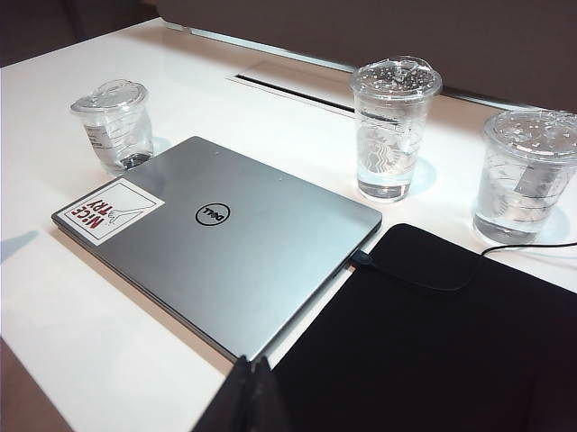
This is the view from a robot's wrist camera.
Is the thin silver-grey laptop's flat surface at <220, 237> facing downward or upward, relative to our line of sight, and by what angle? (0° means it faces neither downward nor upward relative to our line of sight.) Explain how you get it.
Normal (right, down, forward): (-0.06, -0.75, -0.66)
Result: Up by 47°
